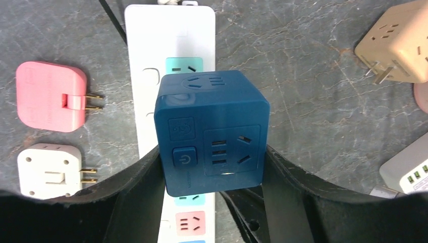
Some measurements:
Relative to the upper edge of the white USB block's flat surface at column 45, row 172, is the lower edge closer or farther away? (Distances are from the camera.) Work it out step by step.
Normal (right, down, forward): (0.13, 0.29, -0.95)
Result: farther away
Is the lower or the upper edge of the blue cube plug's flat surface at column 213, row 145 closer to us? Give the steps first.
Normal (right, down, forward): (0.14, 0.39, -0.91)
Result: upper
